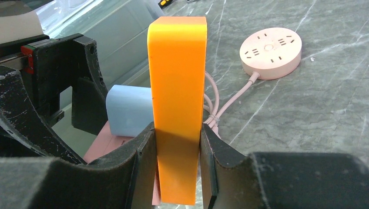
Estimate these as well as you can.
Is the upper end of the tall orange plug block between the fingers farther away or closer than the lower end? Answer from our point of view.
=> Closer
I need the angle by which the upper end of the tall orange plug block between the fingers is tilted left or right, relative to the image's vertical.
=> 1° right
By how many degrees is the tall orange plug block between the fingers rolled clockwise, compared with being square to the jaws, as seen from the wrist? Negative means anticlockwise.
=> 3
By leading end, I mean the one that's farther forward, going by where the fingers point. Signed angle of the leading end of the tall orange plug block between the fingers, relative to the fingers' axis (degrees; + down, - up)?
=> -72
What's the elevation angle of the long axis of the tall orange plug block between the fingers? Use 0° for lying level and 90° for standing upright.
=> 56°
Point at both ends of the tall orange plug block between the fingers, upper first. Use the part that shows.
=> (179, 16) and (176, 204)
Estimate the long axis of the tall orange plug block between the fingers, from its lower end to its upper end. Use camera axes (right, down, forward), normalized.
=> [0.03, -0.85, -0.53]
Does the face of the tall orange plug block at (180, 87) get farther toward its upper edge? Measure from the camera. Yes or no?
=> No
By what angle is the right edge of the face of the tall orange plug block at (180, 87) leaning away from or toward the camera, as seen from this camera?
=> 6° toward the camera
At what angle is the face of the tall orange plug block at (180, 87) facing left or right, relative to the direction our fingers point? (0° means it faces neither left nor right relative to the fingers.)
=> 3° left
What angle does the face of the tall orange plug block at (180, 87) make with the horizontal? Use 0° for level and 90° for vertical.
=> 68°
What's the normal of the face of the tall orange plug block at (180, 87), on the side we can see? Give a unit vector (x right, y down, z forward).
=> [-0.07, 0.55, -0.83]
